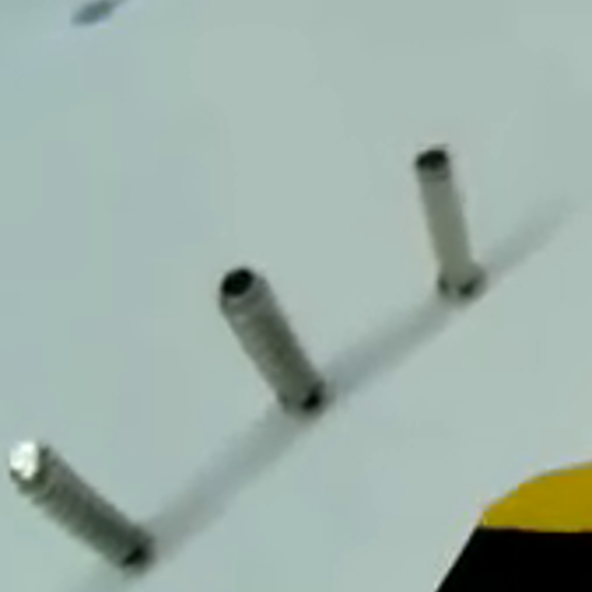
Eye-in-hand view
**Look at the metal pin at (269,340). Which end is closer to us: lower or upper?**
Upper.

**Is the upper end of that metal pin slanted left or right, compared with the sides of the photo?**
Left.

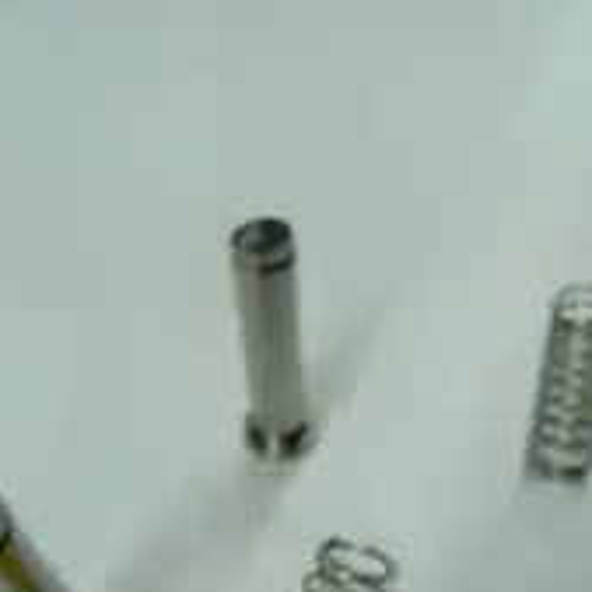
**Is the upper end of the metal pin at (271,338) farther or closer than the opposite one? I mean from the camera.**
Closer.

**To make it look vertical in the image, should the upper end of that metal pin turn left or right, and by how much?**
Turn it right by 5 degrees.

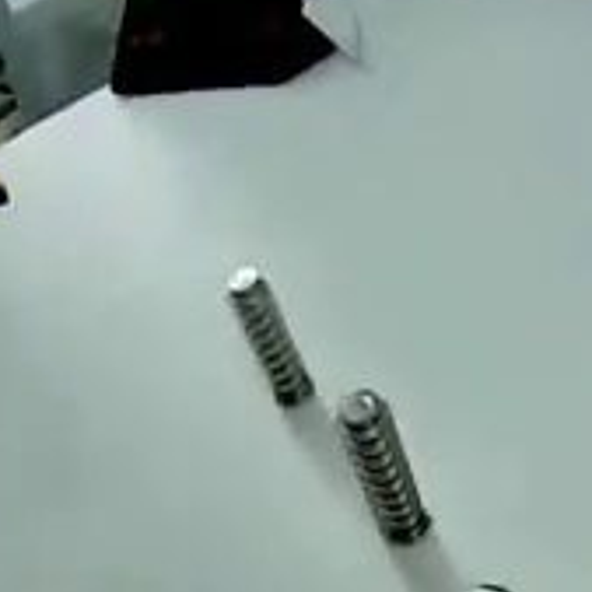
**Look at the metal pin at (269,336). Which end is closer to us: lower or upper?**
Upper.

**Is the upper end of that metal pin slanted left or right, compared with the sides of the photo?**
Left.

